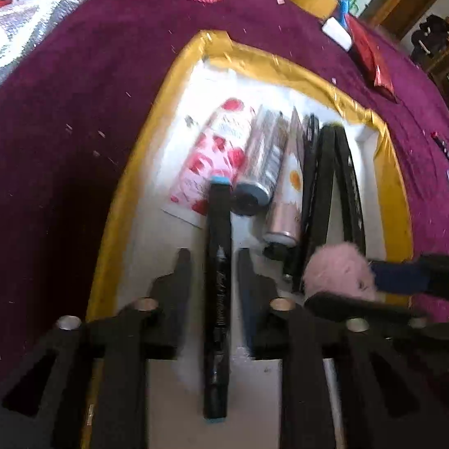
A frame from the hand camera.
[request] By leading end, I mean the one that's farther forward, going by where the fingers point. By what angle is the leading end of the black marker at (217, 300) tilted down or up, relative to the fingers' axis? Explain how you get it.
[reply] Ends: upper (219, 177); lower (214, 420)
Axis, lower to upper (right, down, forward): (0.01, -0.97, 0.25)
Fingers: (-0.06, -0.38, 0.92)
Result: 53 degrees up
